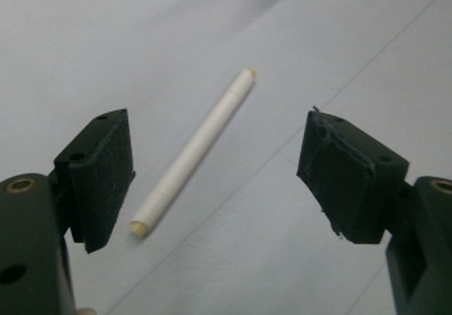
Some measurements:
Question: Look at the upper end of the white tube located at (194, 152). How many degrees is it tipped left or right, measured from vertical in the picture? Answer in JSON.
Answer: {"direction": "right", "degrees": 36}

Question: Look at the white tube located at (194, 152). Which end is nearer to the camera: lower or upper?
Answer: The lower end.

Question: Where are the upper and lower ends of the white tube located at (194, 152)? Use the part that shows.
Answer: (253, 70) and (134, 234)

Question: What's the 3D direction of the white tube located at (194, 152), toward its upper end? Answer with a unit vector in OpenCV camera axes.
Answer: (0.52, -0.77, 0.37)

